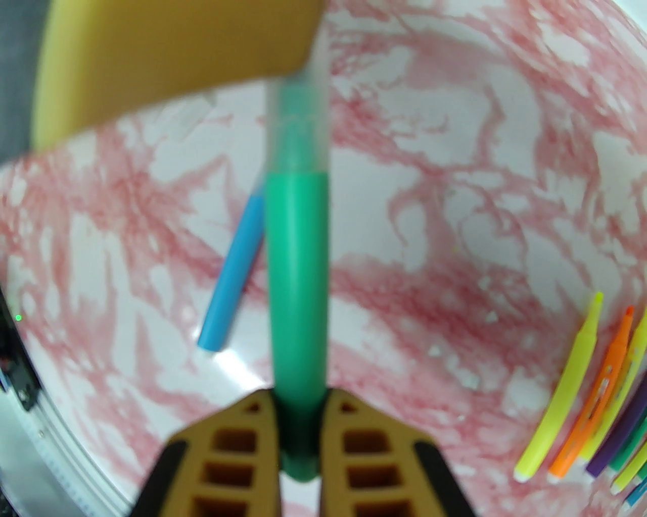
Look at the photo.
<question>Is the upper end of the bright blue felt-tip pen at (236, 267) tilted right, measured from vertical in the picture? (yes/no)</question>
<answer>yes</answer>
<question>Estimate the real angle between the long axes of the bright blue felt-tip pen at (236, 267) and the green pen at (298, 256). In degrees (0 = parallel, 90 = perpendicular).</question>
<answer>22°</answer>
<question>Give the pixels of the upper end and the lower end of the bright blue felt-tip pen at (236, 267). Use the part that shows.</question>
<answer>(266, 182) and (209, 351)</answer>
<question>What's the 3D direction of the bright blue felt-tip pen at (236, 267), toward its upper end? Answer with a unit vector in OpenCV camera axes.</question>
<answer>(0.33, -0.94, 0.00)</answer>
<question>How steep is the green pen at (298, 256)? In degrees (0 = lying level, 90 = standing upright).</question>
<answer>15°</answer>
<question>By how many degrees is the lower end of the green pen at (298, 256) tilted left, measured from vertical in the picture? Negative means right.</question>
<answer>0</answer>
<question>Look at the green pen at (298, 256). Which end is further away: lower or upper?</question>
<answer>the lower end</answer>
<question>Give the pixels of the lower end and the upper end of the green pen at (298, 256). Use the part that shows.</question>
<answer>(299, 481) and (298, 29)</answer>
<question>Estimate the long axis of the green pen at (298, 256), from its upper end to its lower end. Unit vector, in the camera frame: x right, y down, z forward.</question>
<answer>(-0.01, 0.98, 0.20)</answer>
